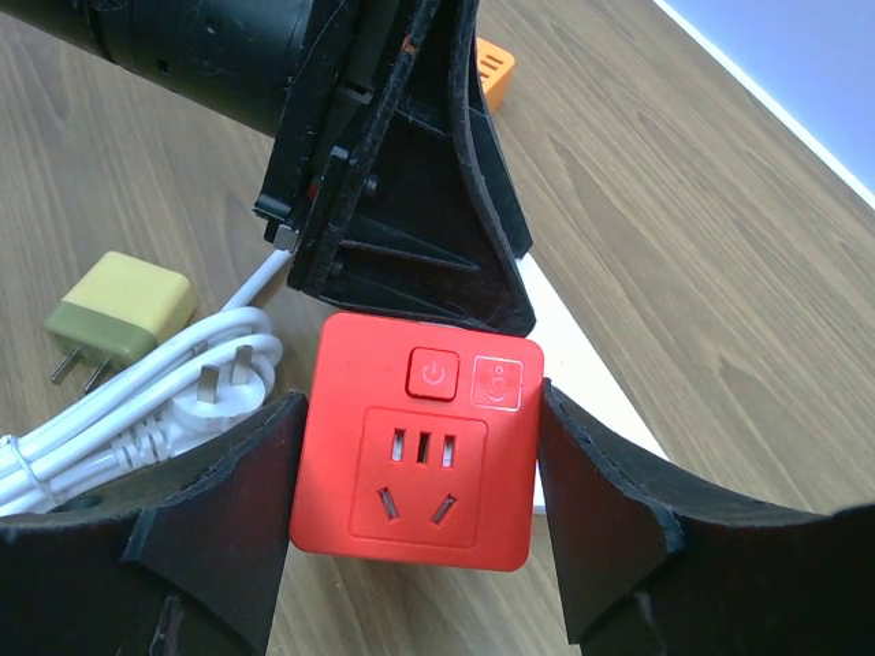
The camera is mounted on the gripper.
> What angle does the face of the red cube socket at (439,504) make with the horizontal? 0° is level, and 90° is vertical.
18°
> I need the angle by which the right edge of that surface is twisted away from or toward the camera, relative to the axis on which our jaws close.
8° away
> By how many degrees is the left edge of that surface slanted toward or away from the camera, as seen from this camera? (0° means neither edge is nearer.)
7° toward
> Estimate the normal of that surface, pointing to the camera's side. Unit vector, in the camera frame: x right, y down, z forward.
x=0.12, y=-0.25, z=-0.96
